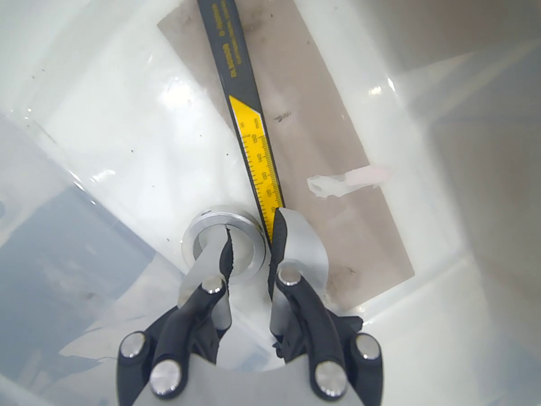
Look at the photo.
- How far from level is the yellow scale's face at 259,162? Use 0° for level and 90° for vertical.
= 7°
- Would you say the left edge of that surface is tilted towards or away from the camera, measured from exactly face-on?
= towards
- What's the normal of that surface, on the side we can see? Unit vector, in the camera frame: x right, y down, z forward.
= [0.22, 0.22, -0.95]
